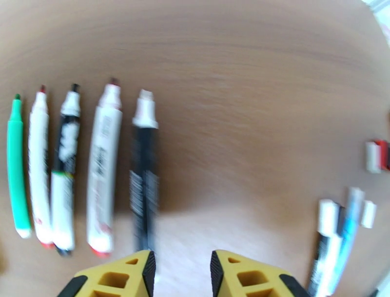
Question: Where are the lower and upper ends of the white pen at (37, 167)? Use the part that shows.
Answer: (48, 248) and (42, 85)

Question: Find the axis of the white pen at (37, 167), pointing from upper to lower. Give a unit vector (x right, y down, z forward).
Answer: x=0.06, y=0.99, z=-0.09

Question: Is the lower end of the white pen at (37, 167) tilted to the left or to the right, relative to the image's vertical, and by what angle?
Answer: 2 degrees to the right

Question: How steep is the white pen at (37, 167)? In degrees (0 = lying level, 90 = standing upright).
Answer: 2 degrees

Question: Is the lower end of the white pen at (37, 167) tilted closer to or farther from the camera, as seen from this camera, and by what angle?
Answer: 2 degrees closer to the camera

